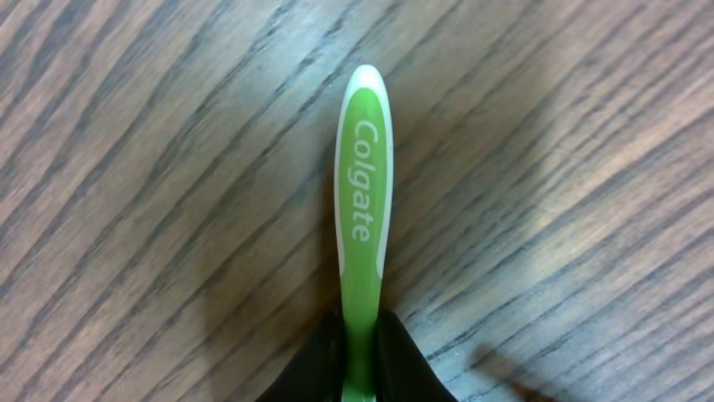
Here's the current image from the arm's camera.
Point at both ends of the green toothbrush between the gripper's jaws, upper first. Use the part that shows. <365, 65> and <359, 401>
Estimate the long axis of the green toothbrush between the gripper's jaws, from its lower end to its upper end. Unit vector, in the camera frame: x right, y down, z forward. x=0.01, y=-0.99, z=-0.14
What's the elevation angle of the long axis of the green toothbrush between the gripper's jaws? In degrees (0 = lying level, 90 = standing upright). 3 degrees
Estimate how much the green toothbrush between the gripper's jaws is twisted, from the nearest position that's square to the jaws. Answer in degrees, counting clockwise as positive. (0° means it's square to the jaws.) 0
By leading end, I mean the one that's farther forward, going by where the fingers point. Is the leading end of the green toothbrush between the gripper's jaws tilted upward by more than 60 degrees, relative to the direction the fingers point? Yes
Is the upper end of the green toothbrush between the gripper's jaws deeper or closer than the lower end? Closer
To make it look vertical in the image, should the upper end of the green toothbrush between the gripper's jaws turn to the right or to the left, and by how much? Turn it 1 degree left
